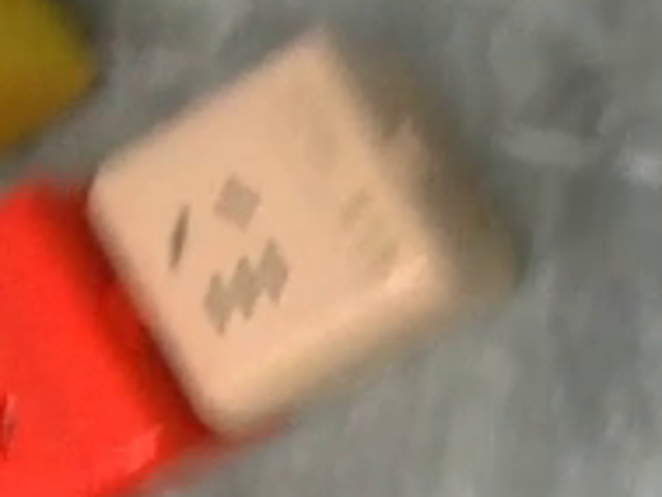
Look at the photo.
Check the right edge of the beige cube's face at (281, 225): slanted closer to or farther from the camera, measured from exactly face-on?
Closer to the camera.

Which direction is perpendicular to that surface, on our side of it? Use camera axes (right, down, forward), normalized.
(-0.28, -0.04, -0.96)

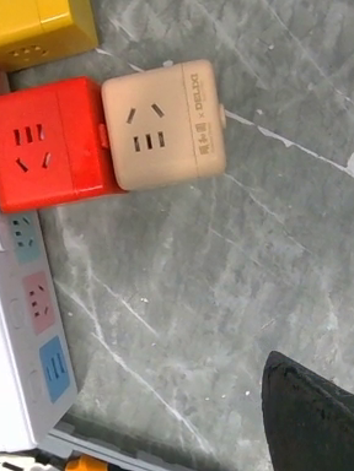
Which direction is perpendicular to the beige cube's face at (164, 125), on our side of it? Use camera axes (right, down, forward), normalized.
(-0.05, 0.07, -1.00)

